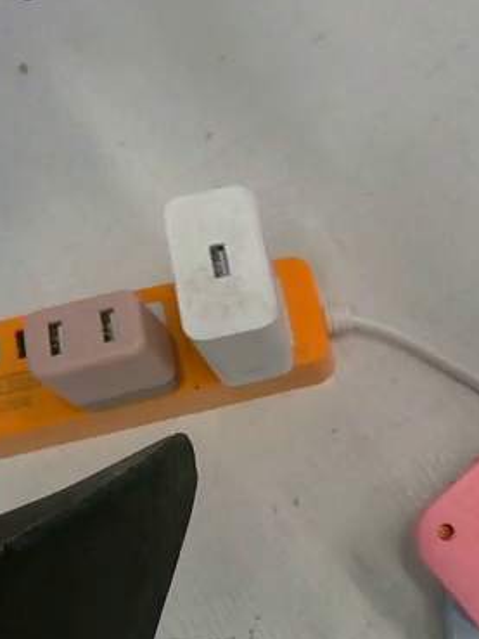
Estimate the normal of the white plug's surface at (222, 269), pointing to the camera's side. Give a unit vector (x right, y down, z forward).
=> (-0.17, -0.36, -0.92)
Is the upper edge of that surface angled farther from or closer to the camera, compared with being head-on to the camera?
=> Farther from the camera
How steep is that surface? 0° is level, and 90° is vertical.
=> 1°
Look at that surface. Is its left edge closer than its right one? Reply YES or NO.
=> NO
